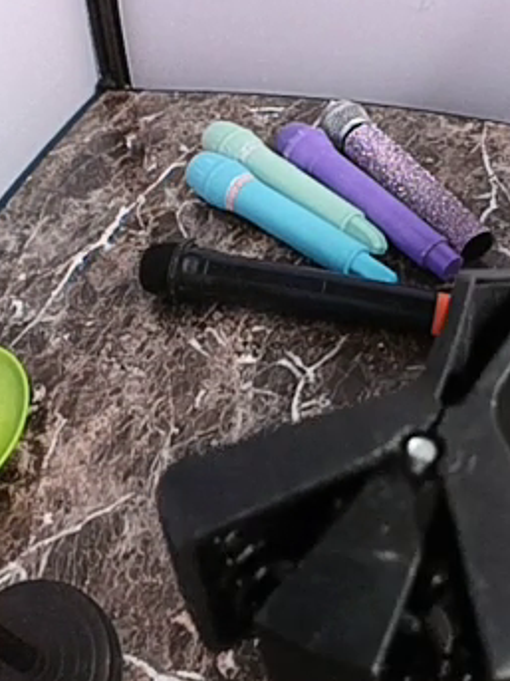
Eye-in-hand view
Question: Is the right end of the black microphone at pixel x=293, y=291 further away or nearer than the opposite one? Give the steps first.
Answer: Ends: right x=446, y=319; left x=139, y=268
Axis, left to right (right, down, forward): [0.96, 0.17, -0.22]
Result: Nearer

